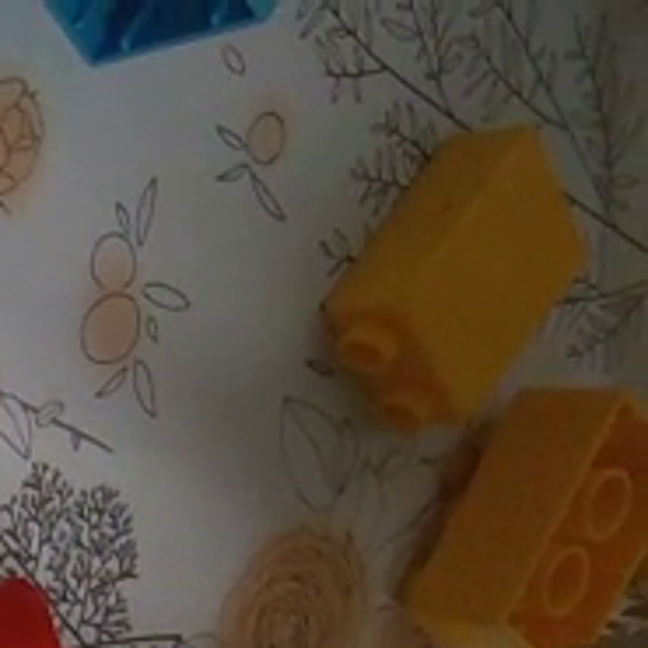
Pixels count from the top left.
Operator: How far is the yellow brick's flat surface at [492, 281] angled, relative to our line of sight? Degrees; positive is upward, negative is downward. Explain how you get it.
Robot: Normal (right, down, forward): x=0.79, y=0.01, z=-0.62
Result: -1
